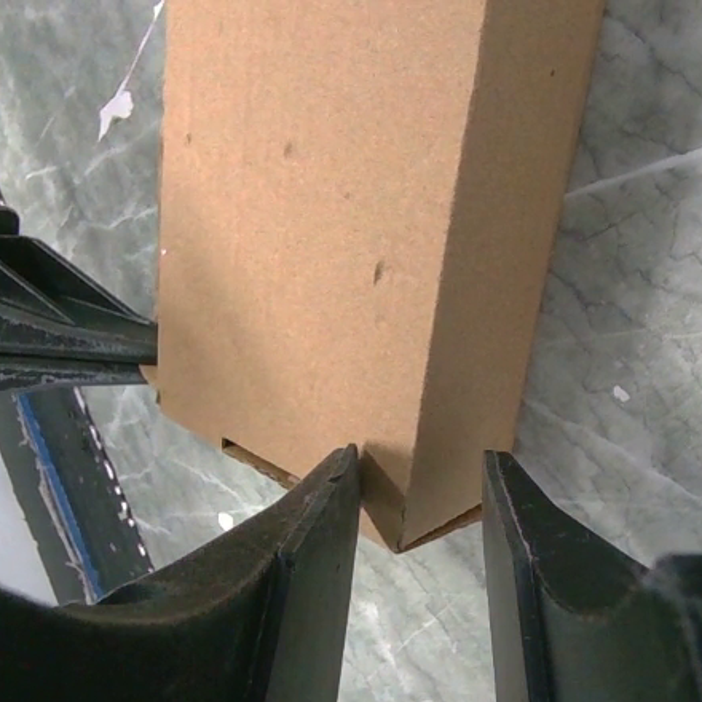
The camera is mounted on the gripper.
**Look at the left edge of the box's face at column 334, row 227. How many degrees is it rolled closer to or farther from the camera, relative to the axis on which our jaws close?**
36° farther

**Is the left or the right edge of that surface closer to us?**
right

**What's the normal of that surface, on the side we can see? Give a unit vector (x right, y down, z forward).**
[-0.70, 0.13, -0.71]

